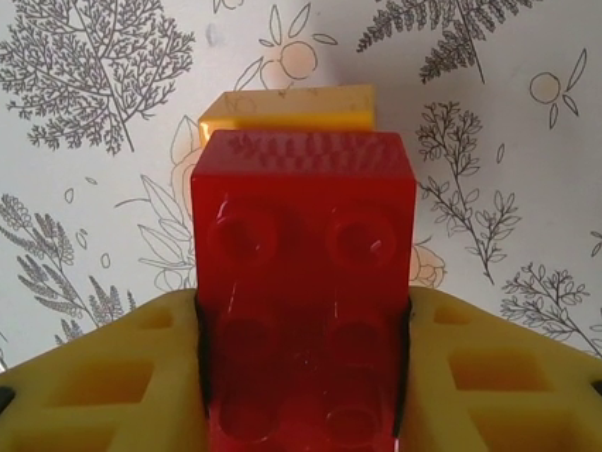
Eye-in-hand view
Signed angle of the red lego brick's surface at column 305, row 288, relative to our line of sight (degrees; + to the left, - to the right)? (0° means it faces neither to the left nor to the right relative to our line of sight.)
3
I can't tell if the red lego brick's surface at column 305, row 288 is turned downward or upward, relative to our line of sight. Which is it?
Downward
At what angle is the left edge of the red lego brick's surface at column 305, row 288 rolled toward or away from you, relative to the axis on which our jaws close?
Away from me by 4 degrees
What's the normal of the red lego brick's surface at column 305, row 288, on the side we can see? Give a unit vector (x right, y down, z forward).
(-0.06, 0.36, -0.93)
